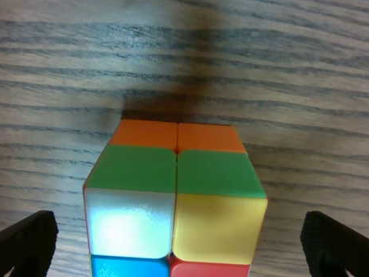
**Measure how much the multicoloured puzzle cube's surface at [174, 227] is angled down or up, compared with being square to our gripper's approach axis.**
3 degrees up.

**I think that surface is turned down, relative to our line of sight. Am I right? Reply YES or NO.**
YES

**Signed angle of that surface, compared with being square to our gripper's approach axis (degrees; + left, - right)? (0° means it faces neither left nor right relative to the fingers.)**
0

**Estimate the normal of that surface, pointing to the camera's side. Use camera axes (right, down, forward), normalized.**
x=0.02, y=0.39, z=-0.92

